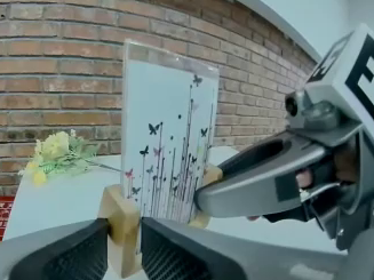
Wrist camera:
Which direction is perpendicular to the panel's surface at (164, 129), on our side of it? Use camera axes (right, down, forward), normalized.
(0.76, 0.19, -0.62)
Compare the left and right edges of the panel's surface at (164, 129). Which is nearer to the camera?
Left
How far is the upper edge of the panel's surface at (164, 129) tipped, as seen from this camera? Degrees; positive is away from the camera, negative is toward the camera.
-11
